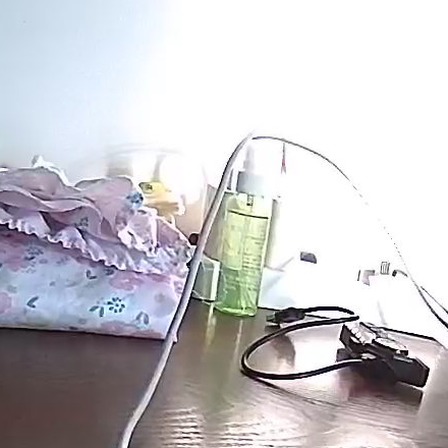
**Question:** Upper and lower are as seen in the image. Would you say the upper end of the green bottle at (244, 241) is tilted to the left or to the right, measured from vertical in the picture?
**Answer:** to the right

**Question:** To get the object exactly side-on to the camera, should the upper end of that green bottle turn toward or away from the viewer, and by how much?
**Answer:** turn it 3 degrees toward the viewer

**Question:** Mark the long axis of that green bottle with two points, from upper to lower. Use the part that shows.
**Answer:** (254, 167) and (233, 315)

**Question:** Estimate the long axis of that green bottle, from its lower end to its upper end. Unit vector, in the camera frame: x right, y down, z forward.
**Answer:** [0.16, -0.99, 0.07]

